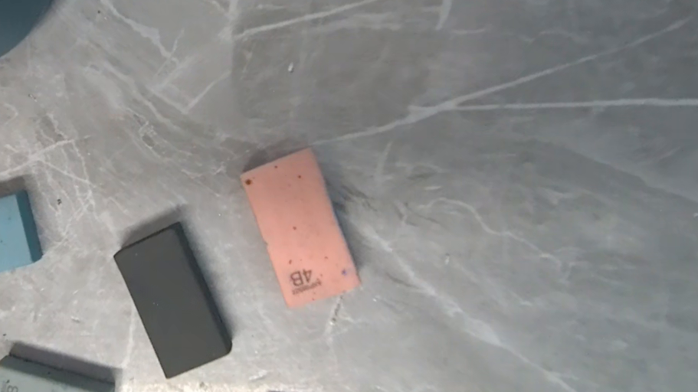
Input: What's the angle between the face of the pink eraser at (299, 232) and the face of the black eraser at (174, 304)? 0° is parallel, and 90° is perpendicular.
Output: 1 degree
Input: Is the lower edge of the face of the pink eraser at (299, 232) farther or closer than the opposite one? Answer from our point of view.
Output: farther
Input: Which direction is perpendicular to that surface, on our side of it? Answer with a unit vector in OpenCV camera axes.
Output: [0.13, 0.11, -0.99]
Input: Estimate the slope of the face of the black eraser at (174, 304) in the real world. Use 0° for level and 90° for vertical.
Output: 1 degree
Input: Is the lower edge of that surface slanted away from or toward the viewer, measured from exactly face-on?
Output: away
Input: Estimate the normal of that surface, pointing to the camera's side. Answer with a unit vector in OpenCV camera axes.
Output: [0.13, 0.12, -0.98]
